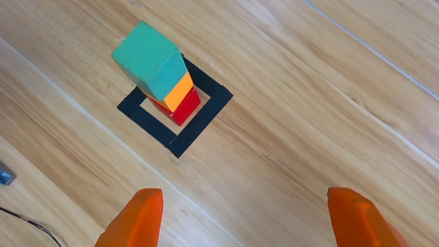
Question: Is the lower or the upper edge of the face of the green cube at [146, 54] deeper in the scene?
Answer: upper

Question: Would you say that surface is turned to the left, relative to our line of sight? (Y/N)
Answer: Y

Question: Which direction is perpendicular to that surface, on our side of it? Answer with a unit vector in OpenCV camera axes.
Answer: [-0.10, -0.28, -0.96]

